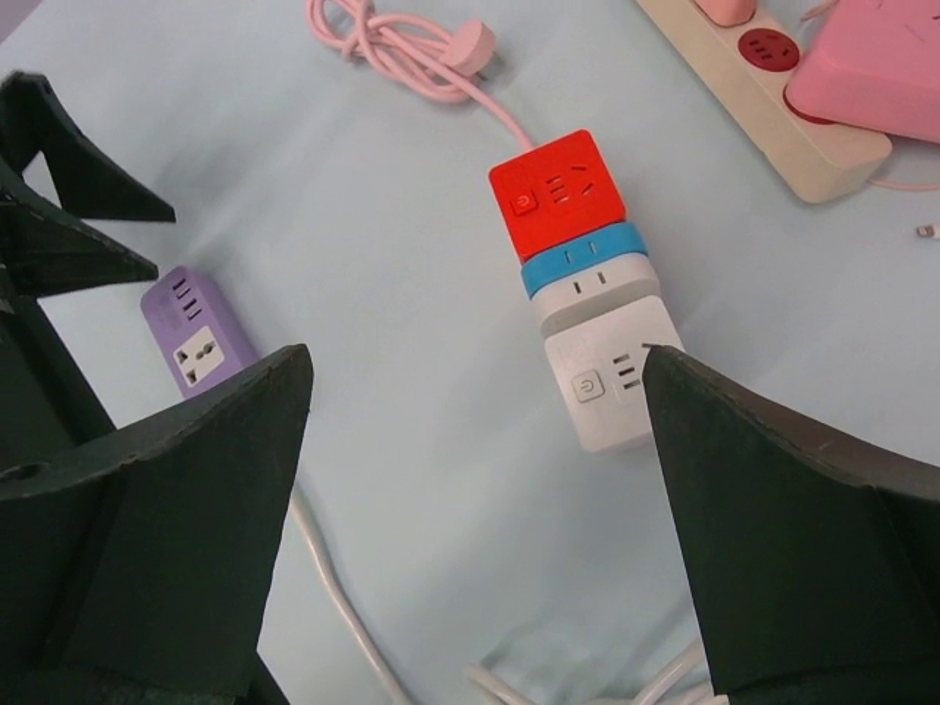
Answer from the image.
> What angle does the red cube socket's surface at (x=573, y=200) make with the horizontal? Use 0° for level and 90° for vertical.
3°.
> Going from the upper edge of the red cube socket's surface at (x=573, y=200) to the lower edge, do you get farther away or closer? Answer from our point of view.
Closer.
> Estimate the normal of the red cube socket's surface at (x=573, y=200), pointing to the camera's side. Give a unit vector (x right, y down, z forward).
[-0.27, -0.30, -0.92]
